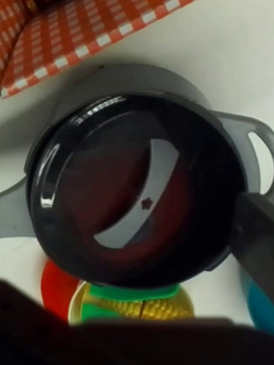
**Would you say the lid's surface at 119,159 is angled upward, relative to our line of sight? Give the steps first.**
Normal (right, down, forward): [0.12, 0.47, -0.87]
Result: no

